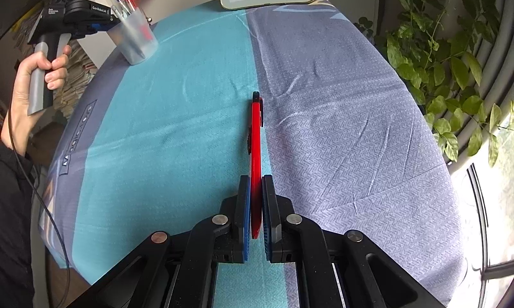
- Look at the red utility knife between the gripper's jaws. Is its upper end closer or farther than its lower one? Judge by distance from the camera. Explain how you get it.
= Ends: upper <256, 91>; lower <255, 238>
Axis, lower to upper (right, down, forward): x=0.00, y=-0.82, z=0.57
Result: Farther
